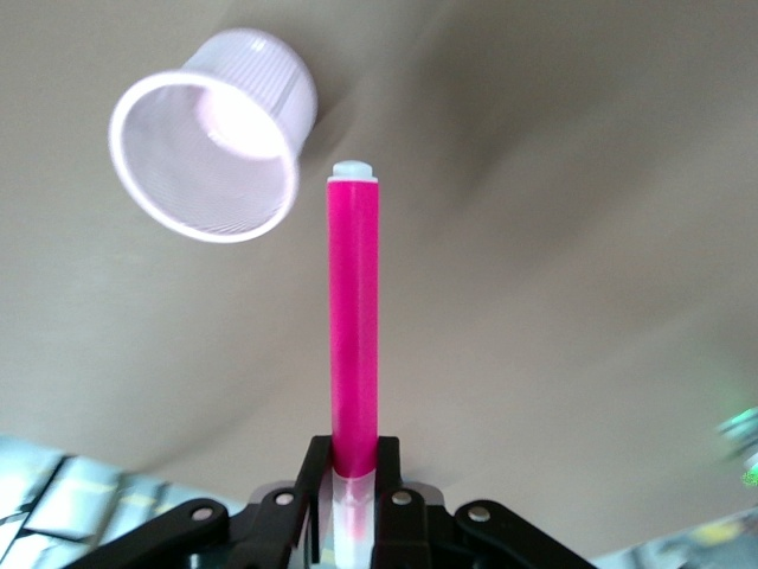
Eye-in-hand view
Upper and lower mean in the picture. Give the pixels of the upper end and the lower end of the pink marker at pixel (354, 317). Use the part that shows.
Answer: (353, 161) and (355, 478)
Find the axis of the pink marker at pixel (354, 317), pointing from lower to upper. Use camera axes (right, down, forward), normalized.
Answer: (0.01, -0.97, -0.24)
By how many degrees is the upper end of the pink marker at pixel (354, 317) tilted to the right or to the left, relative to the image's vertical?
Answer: 0 degrees
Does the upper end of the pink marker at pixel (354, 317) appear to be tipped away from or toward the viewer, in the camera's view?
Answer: toward
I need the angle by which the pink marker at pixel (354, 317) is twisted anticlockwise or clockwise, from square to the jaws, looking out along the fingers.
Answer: clockwise by 2 degrees
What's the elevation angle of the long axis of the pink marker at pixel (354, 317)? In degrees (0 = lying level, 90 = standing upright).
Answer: 27 degrees
